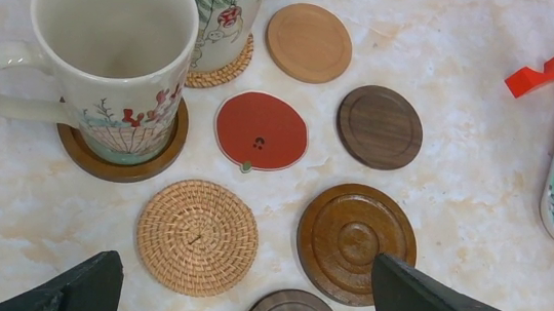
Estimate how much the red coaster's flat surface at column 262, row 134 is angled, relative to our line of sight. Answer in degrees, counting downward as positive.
-26
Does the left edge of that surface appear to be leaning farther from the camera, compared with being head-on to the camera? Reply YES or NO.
NO
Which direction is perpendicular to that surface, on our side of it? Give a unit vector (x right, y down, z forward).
x=0.27, y=-0.39, z=-0.88
